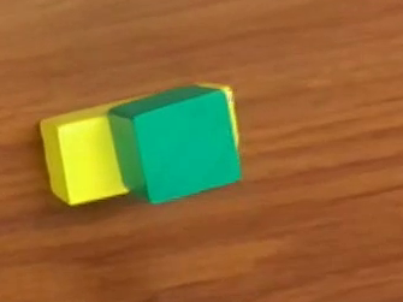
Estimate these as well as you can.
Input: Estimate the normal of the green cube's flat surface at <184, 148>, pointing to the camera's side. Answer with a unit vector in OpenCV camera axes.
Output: (0.26, 0.09, -0.96)
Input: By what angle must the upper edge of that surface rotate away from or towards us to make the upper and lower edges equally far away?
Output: Turn it away from us by 5 degrees
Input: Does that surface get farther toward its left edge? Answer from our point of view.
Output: No
